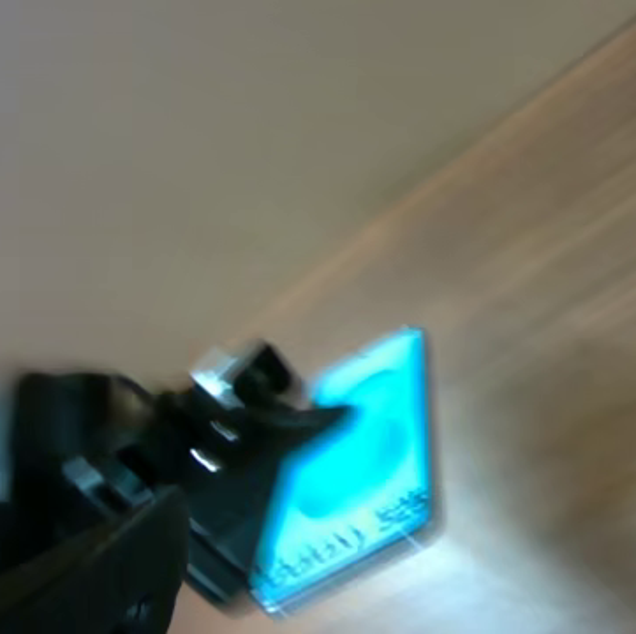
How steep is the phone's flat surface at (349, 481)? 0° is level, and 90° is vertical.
34°.

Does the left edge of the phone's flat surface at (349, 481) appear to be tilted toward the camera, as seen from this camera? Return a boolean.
False

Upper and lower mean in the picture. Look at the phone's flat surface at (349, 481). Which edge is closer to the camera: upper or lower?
Lower.

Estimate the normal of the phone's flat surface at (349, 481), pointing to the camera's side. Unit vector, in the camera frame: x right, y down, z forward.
x=-0.61, y=-0.74, z=-0.29

